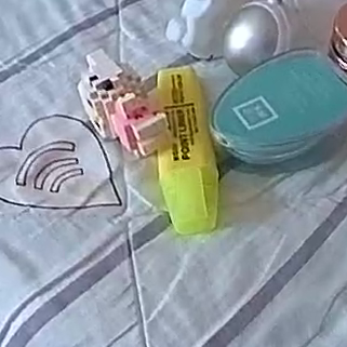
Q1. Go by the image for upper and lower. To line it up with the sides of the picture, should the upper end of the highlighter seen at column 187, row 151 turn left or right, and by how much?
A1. turn it 5 degrees right

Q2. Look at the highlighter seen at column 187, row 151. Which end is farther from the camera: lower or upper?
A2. the upper end

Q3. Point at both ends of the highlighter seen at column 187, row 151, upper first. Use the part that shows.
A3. column 180, row 67 and column 194, row 233

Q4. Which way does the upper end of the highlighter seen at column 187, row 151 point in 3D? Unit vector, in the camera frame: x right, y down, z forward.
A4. (-0.05, -0.81, 0.59)

